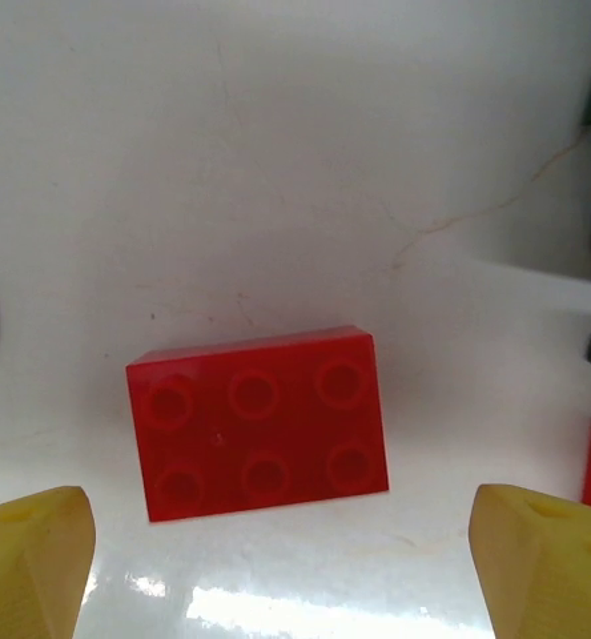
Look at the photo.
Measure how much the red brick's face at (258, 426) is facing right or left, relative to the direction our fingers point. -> Right by 1°
